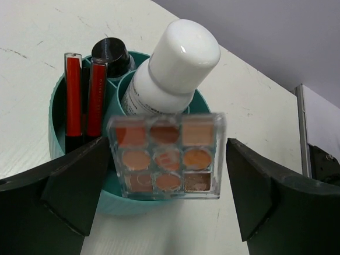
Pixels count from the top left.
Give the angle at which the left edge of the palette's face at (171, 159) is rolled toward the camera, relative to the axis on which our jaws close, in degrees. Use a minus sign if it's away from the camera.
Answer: -2
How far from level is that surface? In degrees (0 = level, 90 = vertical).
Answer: 65 degrees
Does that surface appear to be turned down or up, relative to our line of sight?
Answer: down
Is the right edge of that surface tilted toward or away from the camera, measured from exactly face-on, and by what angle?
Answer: 4 degrees toward
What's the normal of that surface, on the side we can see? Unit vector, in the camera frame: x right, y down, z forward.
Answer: x=-0.06, y=0.51, z=-0.86
